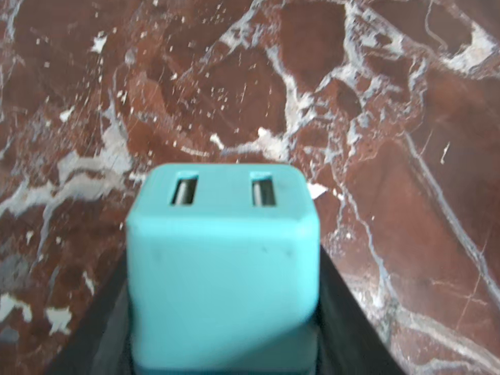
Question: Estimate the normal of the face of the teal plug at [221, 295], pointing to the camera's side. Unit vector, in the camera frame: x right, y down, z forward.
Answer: (0.04, 0.39, -0.92)

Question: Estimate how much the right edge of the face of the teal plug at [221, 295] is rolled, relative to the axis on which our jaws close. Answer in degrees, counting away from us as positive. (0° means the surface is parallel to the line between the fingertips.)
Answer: -1

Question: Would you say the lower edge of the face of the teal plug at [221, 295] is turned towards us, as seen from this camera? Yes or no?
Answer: no

